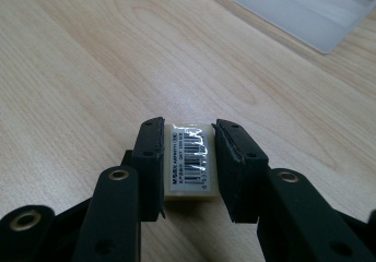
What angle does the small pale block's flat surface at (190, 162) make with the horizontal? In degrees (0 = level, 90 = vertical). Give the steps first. Normal (right, down, forward): x=0.10, y=-0.45, z=-0.89
Up: x=0.06, y=-0.44, z=-0.89
Result: 2 degrees
